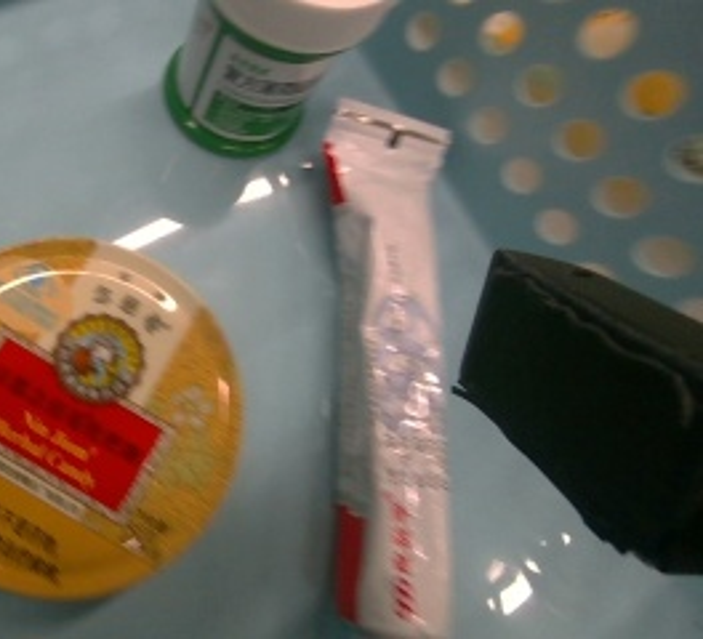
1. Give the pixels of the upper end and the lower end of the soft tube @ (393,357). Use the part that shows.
(389,93) and (396,636)
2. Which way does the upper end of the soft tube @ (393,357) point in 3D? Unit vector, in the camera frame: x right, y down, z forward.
x=0.01, y=-0.94, z=0.35
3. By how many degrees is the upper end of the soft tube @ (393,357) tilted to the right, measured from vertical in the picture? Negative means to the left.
-1
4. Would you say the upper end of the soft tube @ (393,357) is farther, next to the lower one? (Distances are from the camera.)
yes
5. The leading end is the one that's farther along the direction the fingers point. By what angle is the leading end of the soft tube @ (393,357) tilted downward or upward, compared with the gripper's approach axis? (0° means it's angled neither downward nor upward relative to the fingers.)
upward by 54 degrees
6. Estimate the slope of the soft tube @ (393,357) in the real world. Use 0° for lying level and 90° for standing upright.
4 degrees
